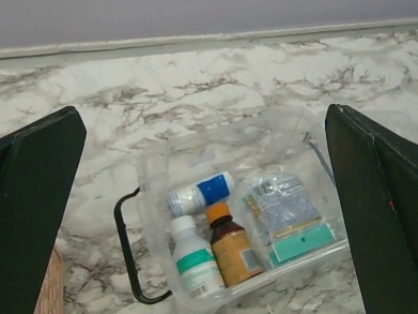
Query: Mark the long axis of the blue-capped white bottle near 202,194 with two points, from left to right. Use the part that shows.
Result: 170,208 and 233,180
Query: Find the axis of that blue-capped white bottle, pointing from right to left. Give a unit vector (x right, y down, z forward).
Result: x=-0.90, y=0.36, z=-0.24
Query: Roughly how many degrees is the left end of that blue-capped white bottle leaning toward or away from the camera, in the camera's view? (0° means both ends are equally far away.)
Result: 11° toward the camera.
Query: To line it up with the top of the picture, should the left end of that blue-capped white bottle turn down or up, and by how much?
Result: Turn it 24° up.
